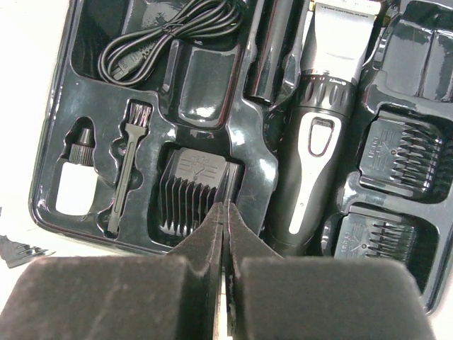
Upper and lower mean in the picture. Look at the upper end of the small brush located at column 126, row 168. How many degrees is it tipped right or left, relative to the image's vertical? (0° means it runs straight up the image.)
13 degrees right
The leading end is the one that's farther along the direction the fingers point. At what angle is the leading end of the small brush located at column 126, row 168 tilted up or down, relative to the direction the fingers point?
42 degrees up
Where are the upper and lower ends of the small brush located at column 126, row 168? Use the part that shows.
column 142, row 104 and column 111, row 233
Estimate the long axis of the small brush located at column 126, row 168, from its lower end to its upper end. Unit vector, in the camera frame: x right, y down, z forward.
x=0.24, y=-0.97, z=-0.02
